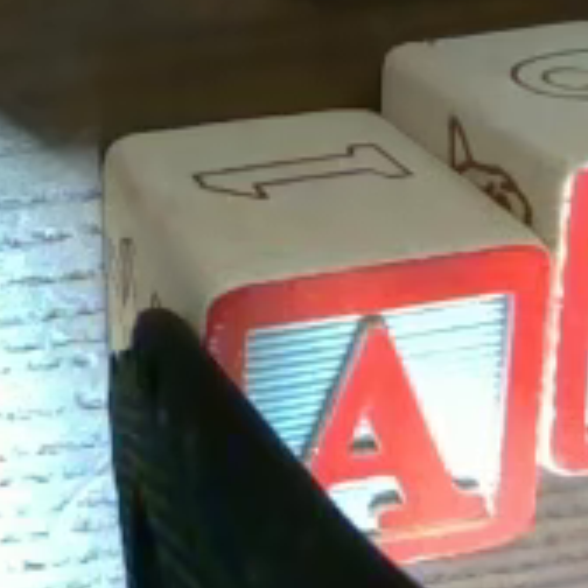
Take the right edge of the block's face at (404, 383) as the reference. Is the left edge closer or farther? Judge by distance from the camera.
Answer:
closer
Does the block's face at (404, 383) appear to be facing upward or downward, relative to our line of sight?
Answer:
down
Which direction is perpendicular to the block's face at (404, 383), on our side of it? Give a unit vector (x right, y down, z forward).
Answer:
(0.40, 0.41, -0.82)
